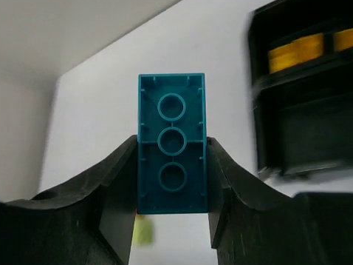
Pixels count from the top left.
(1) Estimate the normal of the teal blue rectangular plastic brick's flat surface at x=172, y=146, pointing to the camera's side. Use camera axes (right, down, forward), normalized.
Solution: [-0.03, -0.17, -0.98]
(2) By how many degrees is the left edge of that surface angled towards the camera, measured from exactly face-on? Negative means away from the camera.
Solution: -2
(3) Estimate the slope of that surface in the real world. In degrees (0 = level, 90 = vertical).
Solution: 39 degrees
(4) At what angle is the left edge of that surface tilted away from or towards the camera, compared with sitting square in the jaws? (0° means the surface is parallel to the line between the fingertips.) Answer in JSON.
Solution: {"direction": "none", "degrees": 0}
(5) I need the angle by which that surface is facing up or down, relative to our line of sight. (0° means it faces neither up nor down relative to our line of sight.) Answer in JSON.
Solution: {"direction": "up", "degrees": 7}
